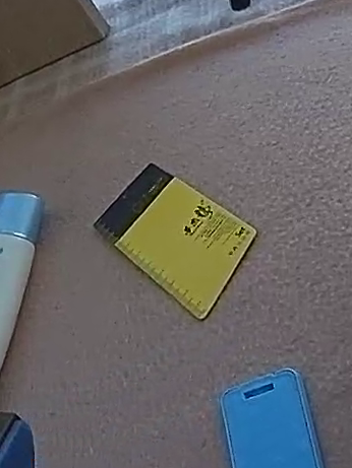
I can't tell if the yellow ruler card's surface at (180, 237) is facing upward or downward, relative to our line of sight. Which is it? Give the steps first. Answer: Normal (right, down, forward): x=-0.50, y=-0.46, z=-0.74
Result: Up.
